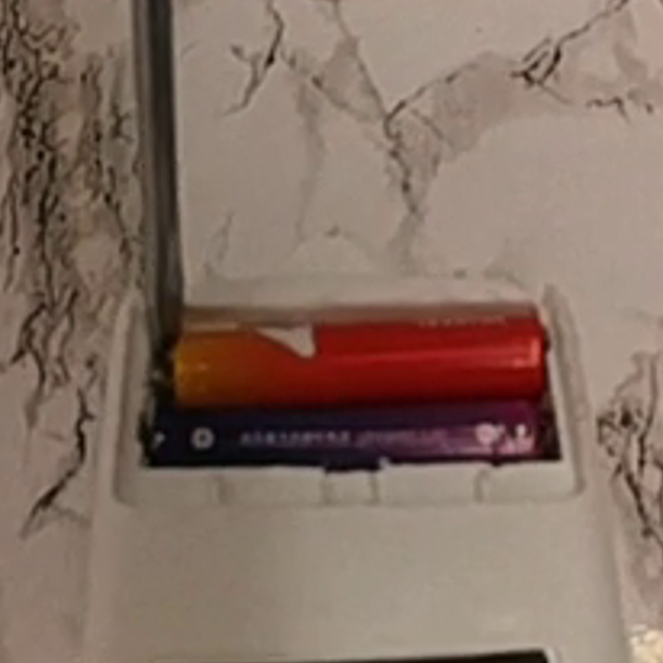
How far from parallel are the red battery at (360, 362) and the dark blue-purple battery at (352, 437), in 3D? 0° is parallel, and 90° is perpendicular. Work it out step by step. Ends: left (174, 371); right (546, 353)
Axis, right to left (right, down, forward): (-1.00, 0.04, -0.03)
Other ends: right (554, 431); left (149, 441)
Other axis, left to right: (1.00, -0.02, 0.01)
Result: 2 deg
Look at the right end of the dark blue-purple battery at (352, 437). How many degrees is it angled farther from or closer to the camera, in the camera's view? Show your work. Ends: right (554, 431); left (149, 441)
Axis, left to right (right, down, forward): (1.00, -0.02, 0.01)
Result: 2 deg farther
